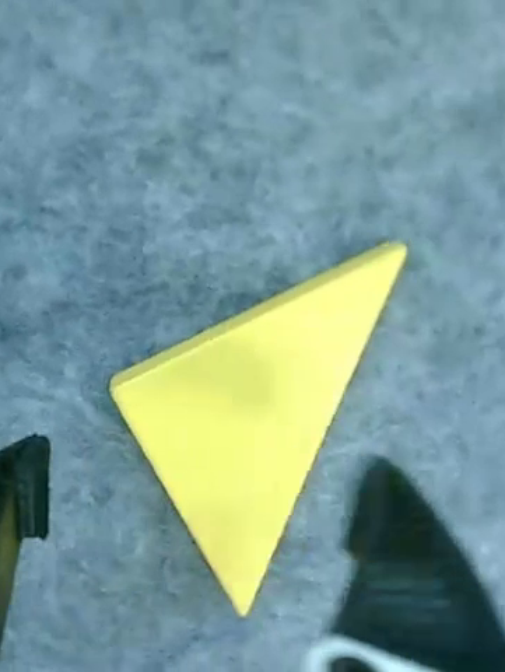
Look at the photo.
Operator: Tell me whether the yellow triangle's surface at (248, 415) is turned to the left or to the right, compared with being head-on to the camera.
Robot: Right.
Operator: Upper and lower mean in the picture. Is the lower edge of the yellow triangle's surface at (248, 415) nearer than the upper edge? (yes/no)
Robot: No.
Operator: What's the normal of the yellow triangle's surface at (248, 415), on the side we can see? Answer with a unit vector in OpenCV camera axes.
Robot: [0.18, 0.27, -0.95]
